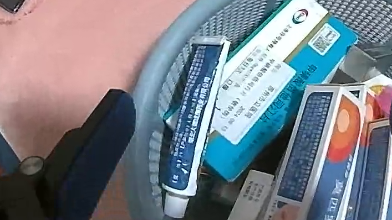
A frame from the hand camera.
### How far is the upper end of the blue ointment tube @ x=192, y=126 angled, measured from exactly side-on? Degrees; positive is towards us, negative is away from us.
0

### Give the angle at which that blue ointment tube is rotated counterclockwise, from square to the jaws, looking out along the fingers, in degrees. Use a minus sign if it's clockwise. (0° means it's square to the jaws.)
-14

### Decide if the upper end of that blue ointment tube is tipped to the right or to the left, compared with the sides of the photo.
to the right

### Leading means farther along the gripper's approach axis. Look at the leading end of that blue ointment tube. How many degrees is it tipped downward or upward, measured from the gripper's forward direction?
51 degrees upward

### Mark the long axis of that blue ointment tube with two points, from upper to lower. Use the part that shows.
x=214, y=35 and x=172, y=217

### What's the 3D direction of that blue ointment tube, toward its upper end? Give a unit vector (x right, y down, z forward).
(0.24, -0.97, 0.04)

